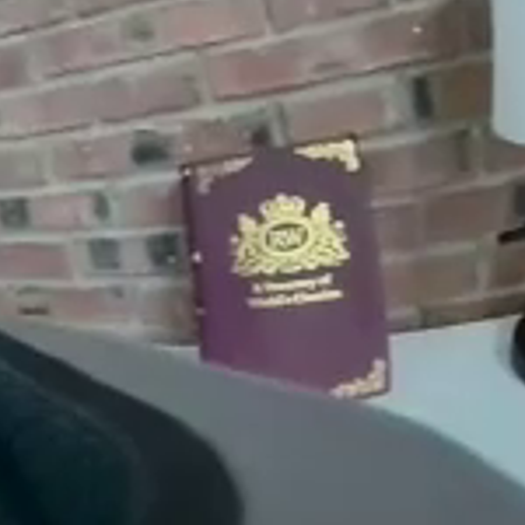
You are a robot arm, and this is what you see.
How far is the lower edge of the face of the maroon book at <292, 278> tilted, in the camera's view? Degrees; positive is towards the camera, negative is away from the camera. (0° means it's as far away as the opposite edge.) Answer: -2
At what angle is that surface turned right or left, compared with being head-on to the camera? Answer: Right by 4°
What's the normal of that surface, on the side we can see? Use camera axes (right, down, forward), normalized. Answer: x=0.03, y=0.01, z=-1.00
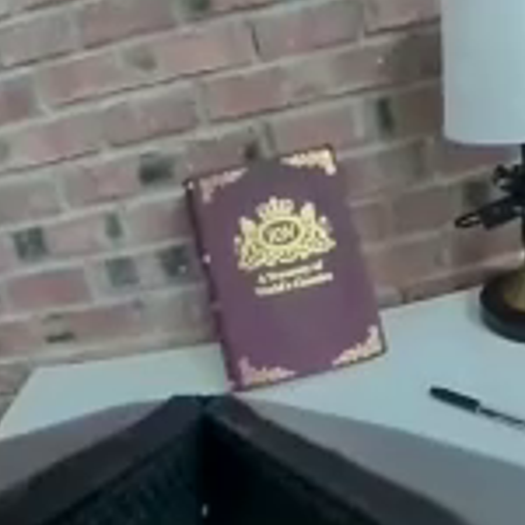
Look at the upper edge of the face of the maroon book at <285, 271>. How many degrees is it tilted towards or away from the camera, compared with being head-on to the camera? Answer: Away by 2°
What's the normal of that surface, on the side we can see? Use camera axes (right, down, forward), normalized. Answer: x=0.04, y=-0.05, z=-1.00
